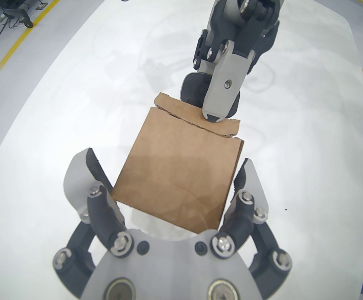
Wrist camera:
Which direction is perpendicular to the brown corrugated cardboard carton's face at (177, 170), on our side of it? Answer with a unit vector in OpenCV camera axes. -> x=0.12, y=-0.34, z=-0.93
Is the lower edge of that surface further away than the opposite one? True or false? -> False.
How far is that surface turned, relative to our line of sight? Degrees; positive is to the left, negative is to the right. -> -5
